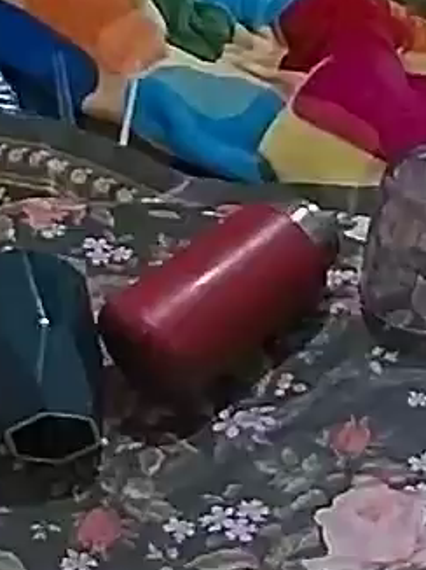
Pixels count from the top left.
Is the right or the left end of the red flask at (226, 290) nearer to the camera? left
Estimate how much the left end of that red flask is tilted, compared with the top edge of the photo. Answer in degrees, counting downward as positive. 37
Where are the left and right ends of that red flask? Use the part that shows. (122, 367) and (329, 209)
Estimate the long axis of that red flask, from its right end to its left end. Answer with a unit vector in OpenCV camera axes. (-0.69, 0.56, -0.45)
